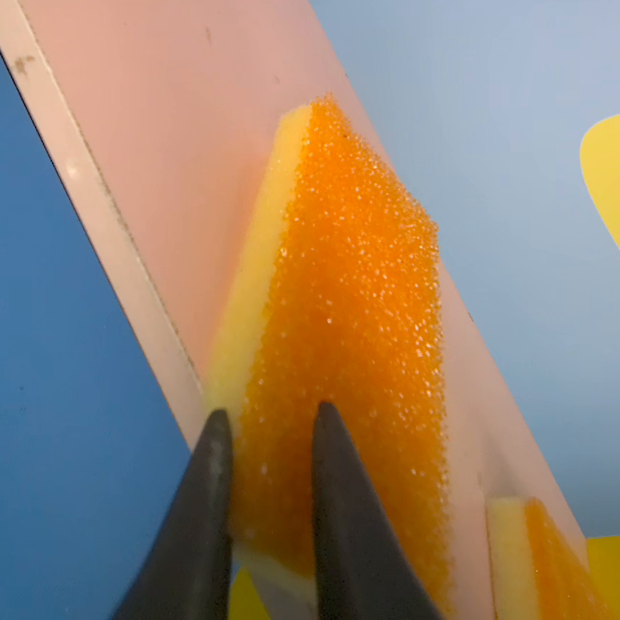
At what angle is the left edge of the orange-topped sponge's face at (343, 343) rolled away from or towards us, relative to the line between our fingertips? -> Towards us by 44 deg.
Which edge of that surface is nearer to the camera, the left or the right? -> The left edge.
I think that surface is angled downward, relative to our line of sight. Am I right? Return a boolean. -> False
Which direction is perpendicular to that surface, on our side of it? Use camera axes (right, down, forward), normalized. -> (0.75, -0.28, -0.60)
